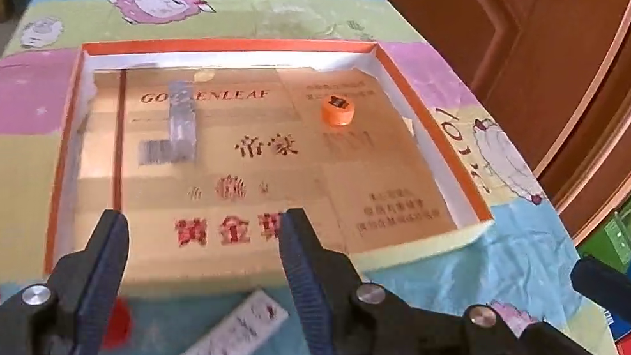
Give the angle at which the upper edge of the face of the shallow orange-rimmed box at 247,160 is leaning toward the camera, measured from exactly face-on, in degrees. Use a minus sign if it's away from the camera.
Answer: -41
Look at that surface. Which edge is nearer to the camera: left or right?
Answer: The left edge.
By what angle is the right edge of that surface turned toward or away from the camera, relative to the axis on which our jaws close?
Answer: 3° away from the camera.
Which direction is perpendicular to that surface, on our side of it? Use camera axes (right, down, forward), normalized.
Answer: [0.26, -0.62, -0.74]
